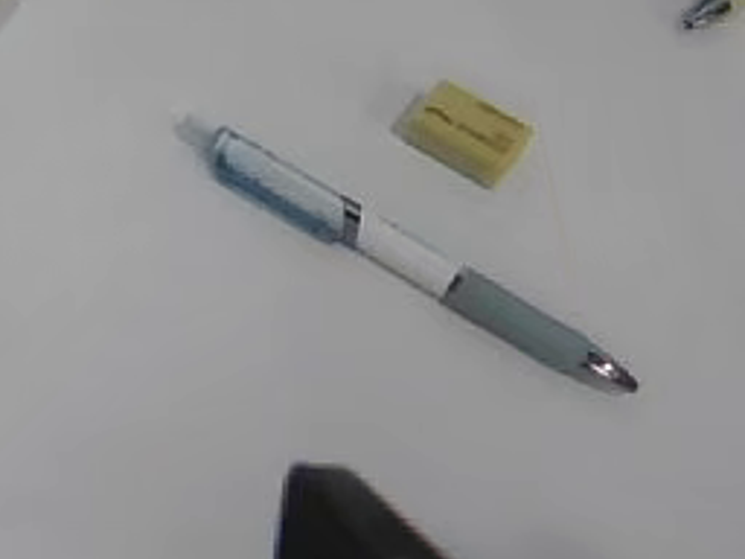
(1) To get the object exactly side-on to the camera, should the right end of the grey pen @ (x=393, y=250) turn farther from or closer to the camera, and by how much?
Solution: turn it 7° farther from the camera
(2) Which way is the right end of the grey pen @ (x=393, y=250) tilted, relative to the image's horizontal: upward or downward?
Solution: downward
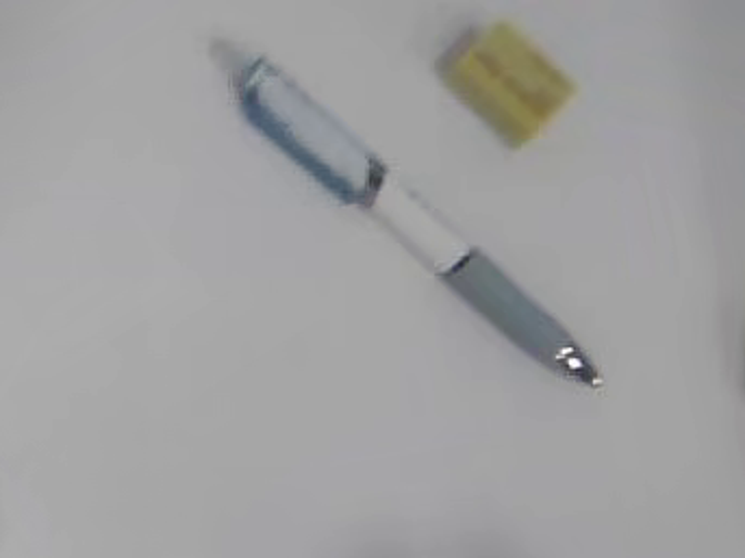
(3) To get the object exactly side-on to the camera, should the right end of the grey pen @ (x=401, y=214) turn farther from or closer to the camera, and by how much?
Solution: turn it 5° closer to the camera
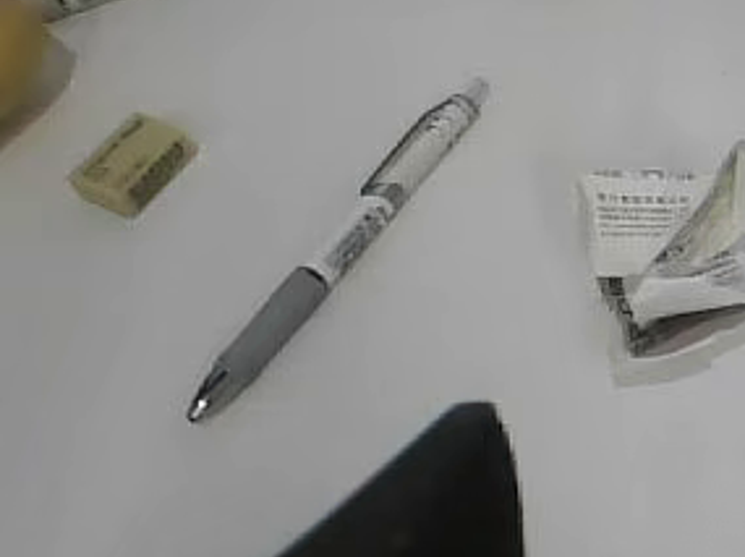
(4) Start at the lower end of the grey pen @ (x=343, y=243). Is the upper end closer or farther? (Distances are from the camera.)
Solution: farther
